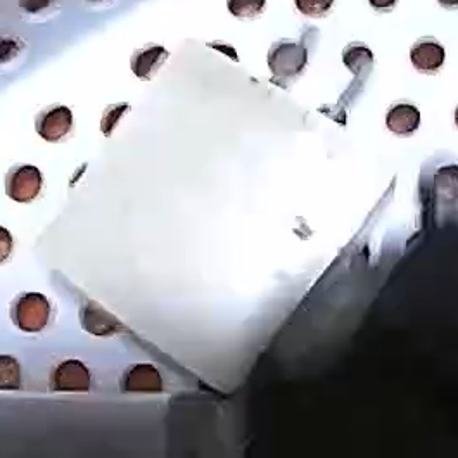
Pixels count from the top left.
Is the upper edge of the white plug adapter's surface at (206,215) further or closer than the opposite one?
further
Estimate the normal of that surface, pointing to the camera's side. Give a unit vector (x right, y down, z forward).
(-0.11, -0.19, -0.98)
